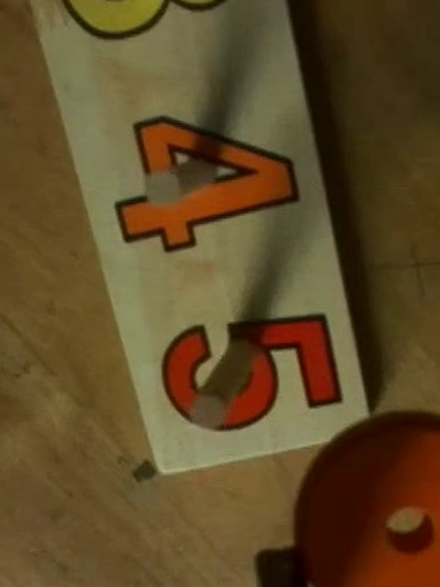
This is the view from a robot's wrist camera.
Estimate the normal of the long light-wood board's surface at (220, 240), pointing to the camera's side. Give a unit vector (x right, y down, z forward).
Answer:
x=-0.11, y=0.16, z=-0.98
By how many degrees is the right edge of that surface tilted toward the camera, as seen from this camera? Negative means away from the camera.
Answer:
6
